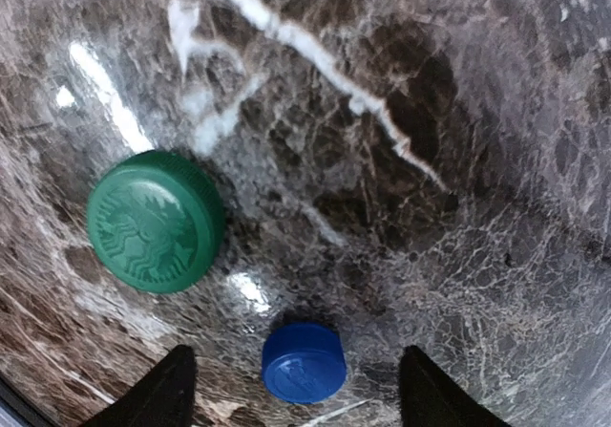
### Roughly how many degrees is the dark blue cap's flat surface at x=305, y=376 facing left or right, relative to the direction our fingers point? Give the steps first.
Normal (right, down, forward): x=0.11, y=0.34, z=-0.93
Fingers: x=-0.02, y=-0.47, z=0.88
Result: 5 degrees right

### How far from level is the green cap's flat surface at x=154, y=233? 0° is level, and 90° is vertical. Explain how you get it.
Normal (right, down, forward): x=0.07, y=0.35, z=-0.93
Up: x=0.07, y=0.37, z=-0.93
Result: 1 degree

